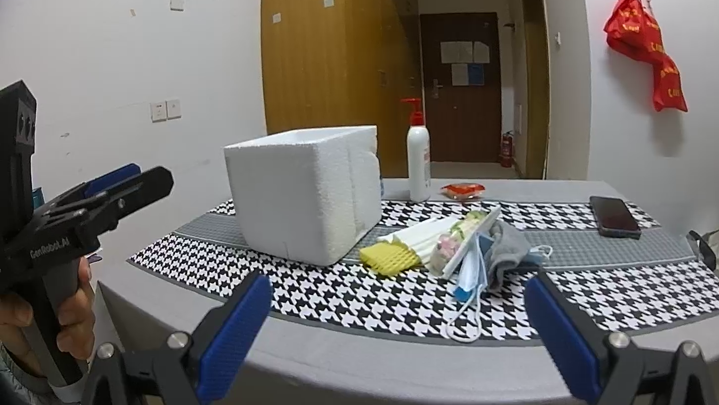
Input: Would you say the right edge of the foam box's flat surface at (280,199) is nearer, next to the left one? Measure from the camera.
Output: yes
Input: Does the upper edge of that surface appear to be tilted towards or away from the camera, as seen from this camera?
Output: towards
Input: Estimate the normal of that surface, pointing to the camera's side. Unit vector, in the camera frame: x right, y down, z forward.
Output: (-0.43, 0.33, -0.84)
